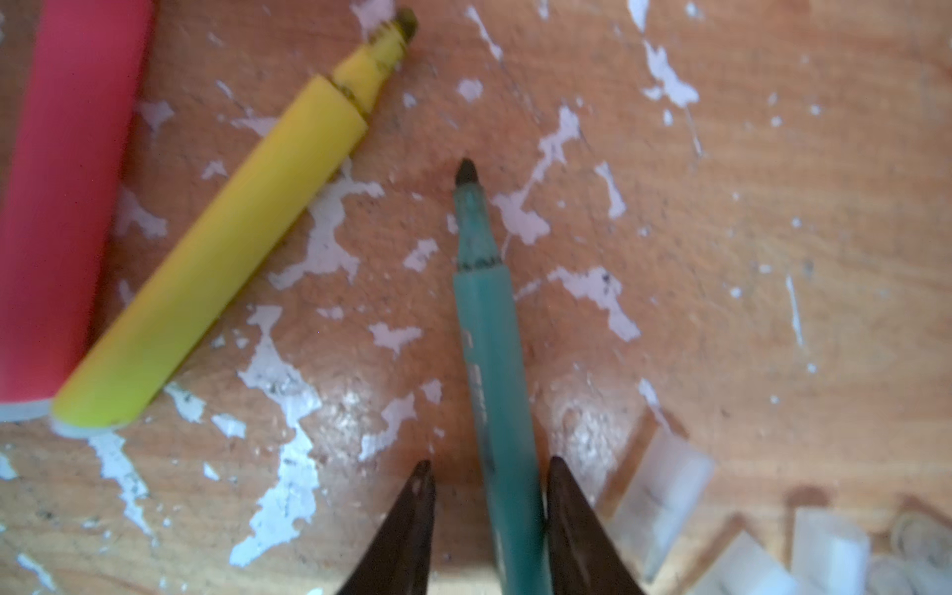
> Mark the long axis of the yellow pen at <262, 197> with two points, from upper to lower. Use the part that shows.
<412, 12> and <68, 436>
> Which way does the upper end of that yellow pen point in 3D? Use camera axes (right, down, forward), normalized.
x=0.66, y=-0.75, z=-0.05
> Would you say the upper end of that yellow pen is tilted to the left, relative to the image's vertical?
No.
